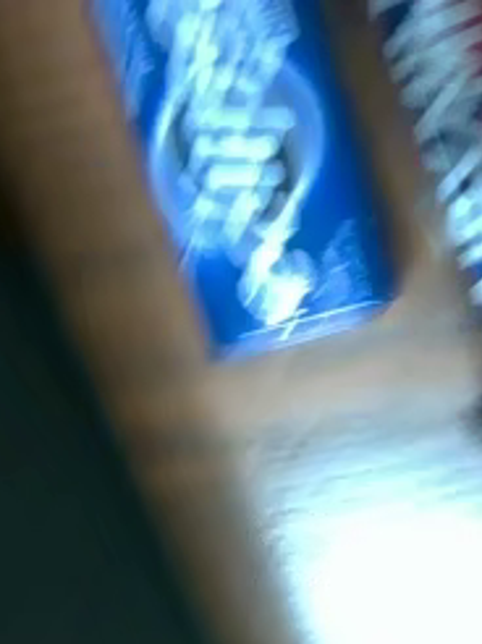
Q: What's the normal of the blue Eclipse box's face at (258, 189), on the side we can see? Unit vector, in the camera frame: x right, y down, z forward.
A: [-0.30, 0.23, -0.93]
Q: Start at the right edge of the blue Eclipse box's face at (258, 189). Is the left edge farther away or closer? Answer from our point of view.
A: Farther away.
